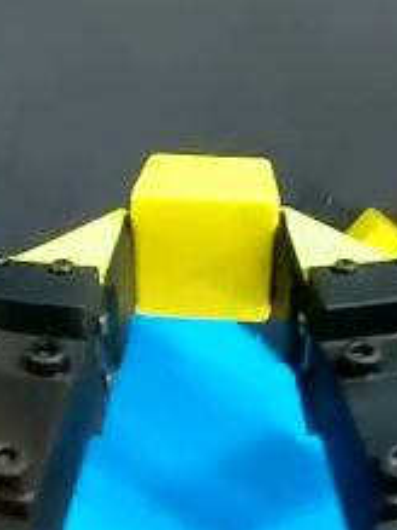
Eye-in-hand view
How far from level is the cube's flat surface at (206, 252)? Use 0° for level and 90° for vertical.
14°

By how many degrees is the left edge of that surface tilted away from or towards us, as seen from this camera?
4° away

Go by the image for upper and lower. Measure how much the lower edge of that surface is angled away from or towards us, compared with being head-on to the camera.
33° away

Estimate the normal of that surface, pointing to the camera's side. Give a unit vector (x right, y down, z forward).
(-0.07, 0.56, -0.82)

